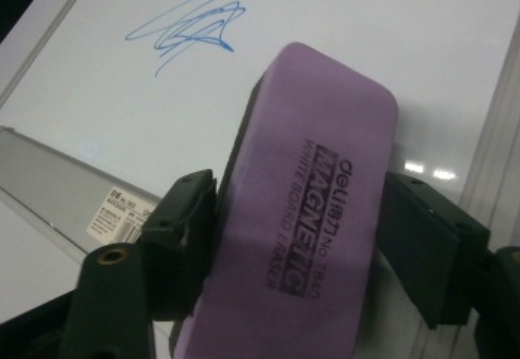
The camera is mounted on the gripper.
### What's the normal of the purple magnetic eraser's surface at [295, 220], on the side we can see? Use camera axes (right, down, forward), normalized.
(0.23, -0.20, -0.95)

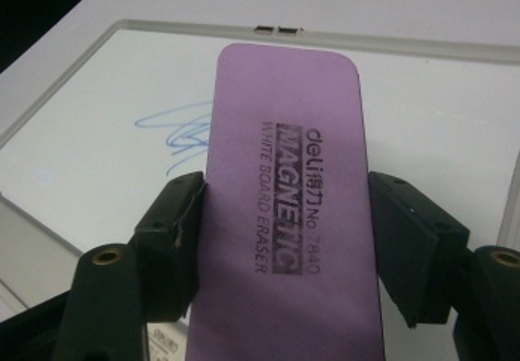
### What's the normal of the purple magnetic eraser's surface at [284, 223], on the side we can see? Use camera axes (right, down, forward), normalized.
(0.04, -0.36, -0.93)

